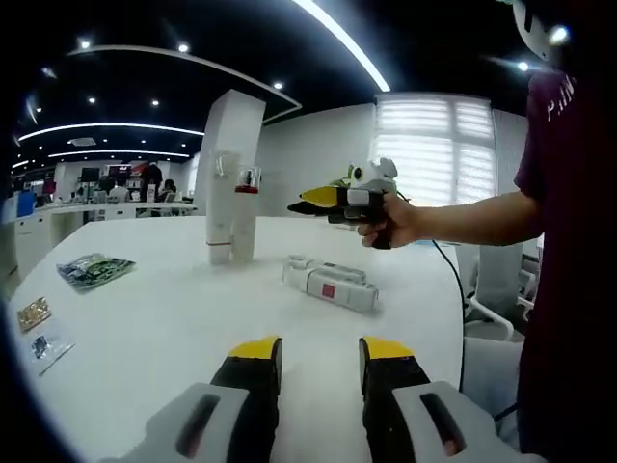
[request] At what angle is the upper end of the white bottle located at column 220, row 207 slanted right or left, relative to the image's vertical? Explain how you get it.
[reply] Ends: upper column 226, row 151; lower column 219, row 263
Result: right by 4°
